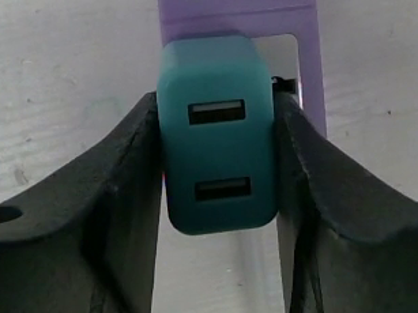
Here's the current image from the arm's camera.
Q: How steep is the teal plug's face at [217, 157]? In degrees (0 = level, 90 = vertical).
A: 4 degrees
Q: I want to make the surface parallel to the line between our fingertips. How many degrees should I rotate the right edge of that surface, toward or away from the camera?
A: turn it toward the camera by 5 degrees
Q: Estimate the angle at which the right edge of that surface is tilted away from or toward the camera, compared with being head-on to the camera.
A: away by 3 degrees
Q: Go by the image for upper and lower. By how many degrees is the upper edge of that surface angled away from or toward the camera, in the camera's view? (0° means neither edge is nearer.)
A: toward by 19 degrees
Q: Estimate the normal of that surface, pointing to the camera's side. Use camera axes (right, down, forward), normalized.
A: x=0.03, y=0.32, z=-0.95
